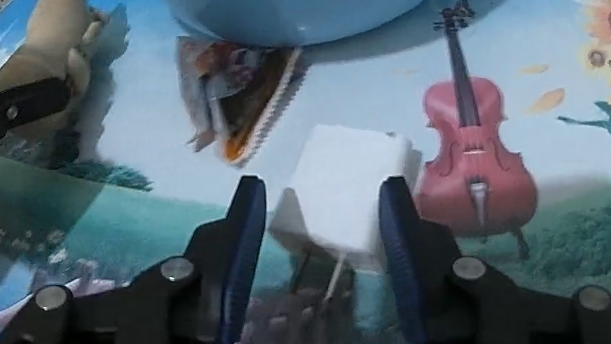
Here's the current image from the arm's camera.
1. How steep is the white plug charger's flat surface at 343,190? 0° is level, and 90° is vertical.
2 deg
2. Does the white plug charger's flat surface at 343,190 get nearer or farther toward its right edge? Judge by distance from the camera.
nearer
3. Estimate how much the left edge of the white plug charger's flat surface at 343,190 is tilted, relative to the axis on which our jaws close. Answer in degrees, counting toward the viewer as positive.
-14
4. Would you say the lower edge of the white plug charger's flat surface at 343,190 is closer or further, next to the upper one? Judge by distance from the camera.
closer
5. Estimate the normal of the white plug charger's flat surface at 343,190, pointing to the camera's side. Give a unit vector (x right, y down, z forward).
[-0.28, -0.48, -0.83]
